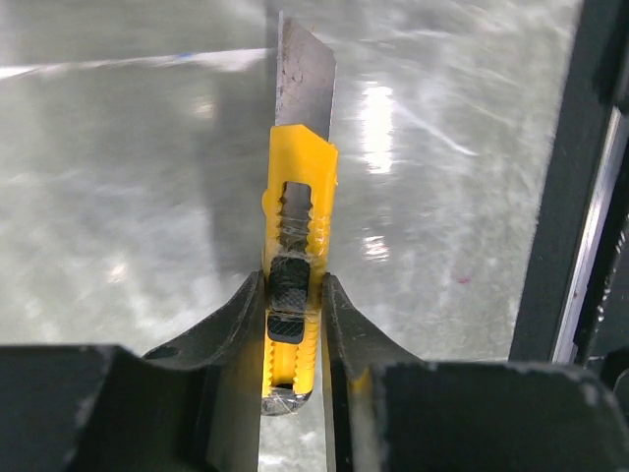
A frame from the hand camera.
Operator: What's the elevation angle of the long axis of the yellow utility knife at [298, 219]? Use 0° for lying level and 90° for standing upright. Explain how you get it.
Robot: Ends: lower [290, 415]; upper [306, 15]
Axis, upper to lower (right, down, forward): x=-0.05, y=0.94, z=0.34
Up: x=0.10, y=0.42, z=-0.90
Result: 5°
